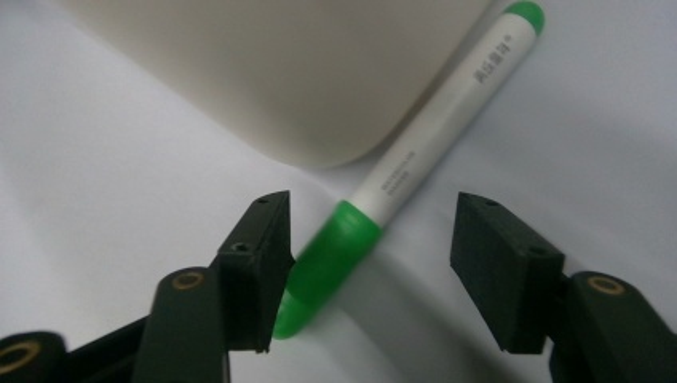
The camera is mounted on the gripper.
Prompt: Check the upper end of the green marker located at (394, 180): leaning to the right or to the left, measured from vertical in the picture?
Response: To the right.

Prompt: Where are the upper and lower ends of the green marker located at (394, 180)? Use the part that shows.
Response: (539, 6) and (267, 330)

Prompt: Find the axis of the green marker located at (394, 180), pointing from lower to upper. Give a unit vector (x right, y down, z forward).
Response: [0.65, -0.76, 0.07]

